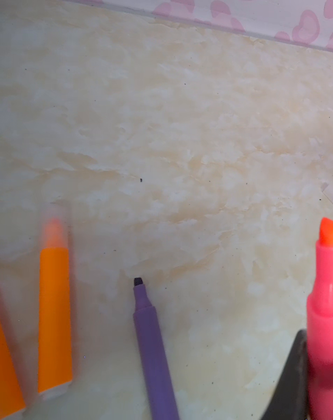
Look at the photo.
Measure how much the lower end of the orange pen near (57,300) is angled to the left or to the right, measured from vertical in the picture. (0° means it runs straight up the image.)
1° right.

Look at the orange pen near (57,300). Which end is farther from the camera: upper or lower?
Upper.

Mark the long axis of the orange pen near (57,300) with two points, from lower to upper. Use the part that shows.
(58,395) and (55,214)

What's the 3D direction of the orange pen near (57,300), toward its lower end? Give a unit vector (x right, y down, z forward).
x=0.13, y=0.87, z=-0.47

